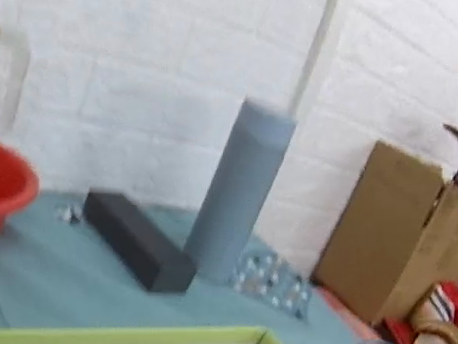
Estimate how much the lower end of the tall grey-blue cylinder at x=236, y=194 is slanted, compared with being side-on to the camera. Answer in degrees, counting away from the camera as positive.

16

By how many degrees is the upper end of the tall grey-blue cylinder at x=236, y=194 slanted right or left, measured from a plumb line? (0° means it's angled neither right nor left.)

0 degrees.

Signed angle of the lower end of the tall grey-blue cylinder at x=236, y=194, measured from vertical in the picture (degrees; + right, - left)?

-24

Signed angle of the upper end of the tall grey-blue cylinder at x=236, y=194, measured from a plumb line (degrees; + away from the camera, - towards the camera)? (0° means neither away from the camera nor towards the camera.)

1

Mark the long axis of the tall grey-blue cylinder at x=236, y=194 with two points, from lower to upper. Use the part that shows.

x=199, y=276 and x=271, y=110

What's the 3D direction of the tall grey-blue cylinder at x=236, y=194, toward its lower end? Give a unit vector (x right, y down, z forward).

[-0.39, 0.89, 0.23]

